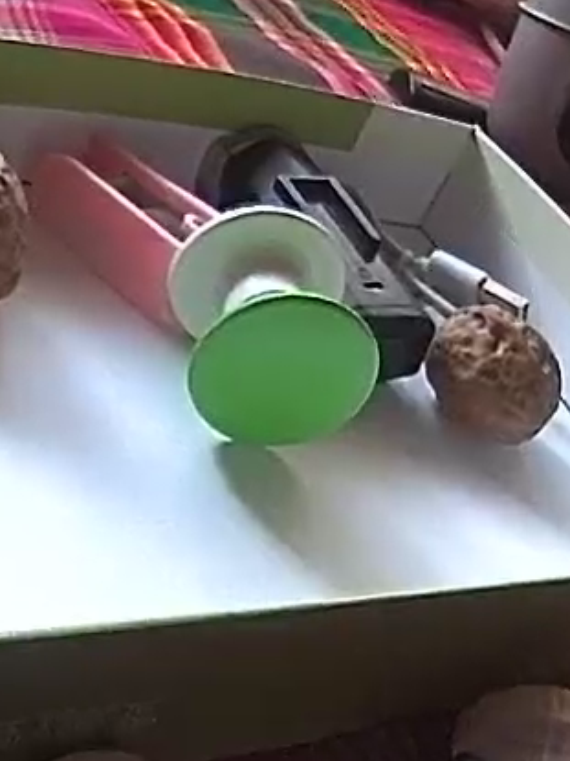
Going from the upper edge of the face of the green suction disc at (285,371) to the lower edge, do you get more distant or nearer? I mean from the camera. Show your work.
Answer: Normal (right, down, forward): x=0.20, y=0.60, z=-0.78
Result: more distant
